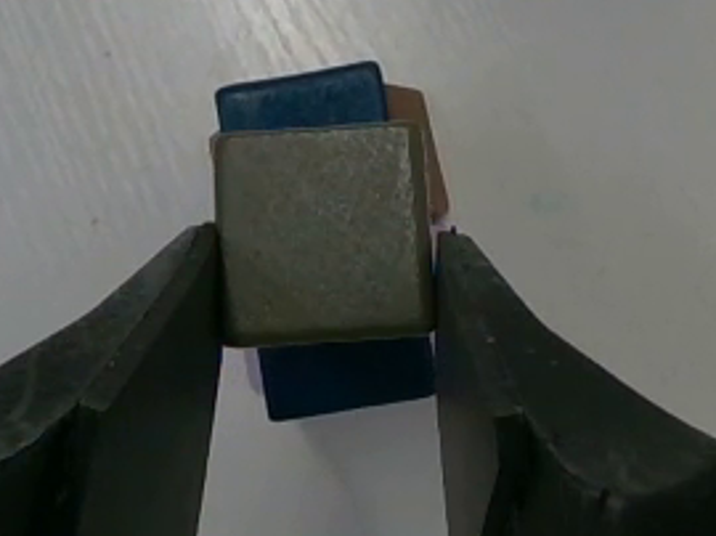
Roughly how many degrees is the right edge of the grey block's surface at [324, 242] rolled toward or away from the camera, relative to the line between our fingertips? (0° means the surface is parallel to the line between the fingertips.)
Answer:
toward by 3°
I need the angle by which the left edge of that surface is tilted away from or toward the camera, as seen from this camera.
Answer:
away by 6°
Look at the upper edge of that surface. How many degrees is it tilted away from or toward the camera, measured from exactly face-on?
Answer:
away by 6°
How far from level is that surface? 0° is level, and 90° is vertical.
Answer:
7°
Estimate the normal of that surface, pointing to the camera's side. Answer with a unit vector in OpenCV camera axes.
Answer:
[-0.08, -0.08, -0.99]
